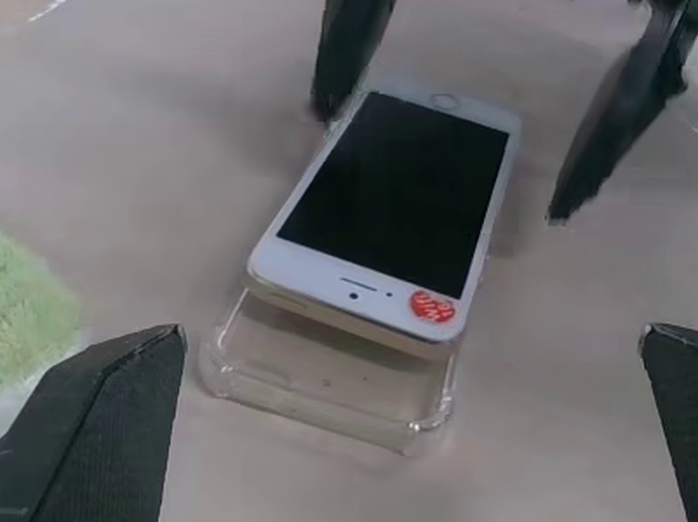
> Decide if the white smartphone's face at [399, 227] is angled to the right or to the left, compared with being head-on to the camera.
right
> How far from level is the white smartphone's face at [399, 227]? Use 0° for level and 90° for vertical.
2°
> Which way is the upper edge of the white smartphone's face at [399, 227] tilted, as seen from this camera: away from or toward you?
away
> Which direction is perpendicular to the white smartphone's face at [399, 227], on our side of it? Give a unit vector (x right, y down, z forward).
(0.17, -0.72, -0.68)
